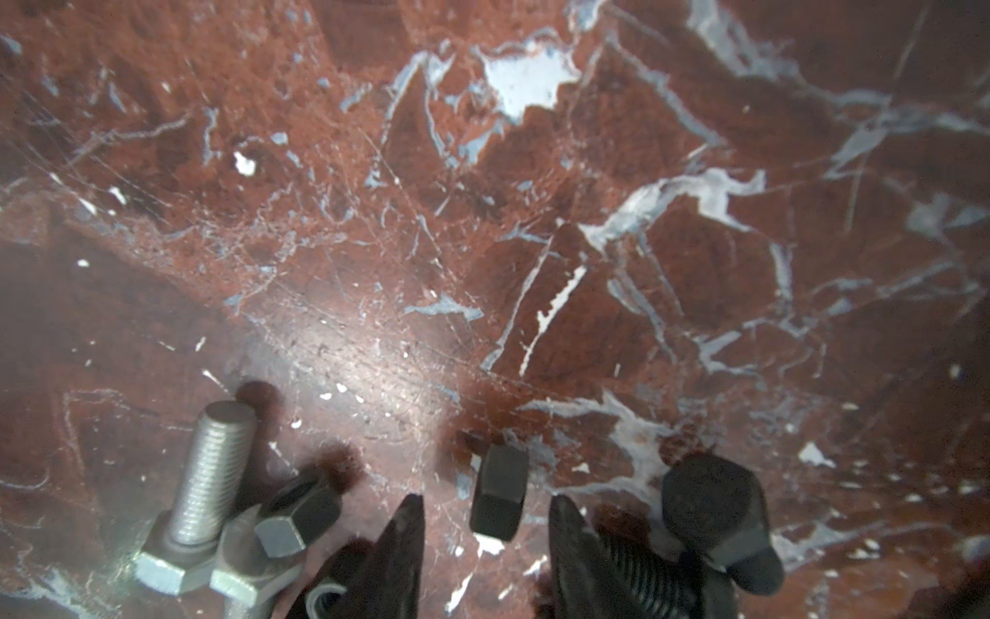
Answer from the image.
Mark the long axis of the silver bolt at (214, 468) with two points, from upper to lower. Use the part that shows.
(235, 401) and (190, 545)
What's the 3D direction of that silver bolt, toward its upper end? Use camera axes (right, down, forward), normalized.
x=0.39, y=-0.91, z=-0.10
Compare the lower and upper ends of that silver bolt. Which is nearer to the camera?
Upper
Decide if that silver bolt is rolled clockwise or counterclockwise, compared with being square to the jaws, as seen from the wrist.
CW
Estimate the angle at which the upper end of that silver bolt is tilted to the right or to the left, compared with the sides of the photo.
Right by 18°
